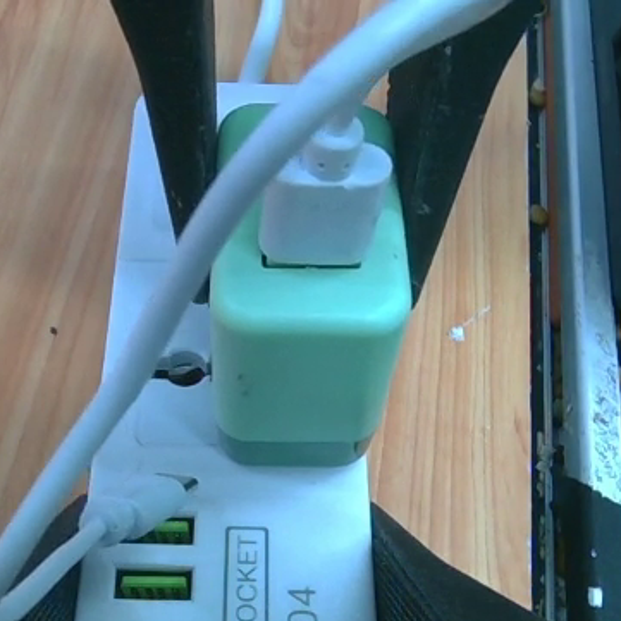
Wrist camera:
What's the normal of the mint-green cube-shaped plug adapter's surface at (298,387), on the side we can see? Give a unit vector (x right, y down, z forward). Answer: (0.01, 0.78, -0.63)
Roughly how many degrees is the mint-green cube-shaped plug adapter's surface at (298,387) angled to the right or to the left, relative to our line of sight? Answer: 0 deg
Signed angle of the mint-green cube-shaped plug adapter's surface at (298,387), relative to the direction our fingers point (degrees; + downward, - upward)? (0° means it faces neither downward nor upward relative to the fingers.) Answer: 9
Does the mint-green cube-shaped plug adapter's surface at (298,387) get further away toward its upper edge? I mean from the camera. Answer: No
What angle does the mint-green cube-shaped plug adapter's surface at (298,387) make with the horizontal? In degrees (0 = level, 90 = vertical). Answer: 87 deg
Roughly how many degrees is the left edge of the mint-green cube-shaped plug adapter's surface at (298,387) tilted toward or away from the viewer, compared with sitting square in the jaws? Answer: 1 deg away
